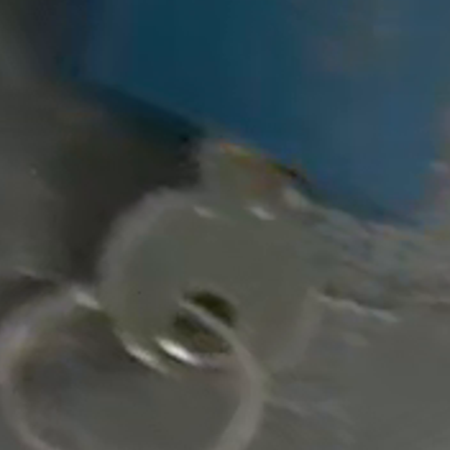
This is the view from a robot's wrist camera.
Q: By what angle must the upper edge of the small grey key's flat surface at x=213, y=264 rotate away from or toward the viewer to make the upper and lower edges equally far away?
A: Turn it away from the viewer by 7°.
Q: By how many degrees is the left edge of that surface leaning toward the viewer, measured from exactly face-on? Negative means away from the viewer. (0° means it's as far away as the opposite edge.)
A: 23
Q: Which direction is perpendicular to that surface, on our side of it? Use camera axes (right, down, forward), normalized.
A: [0.39, 0.10, -0.92]
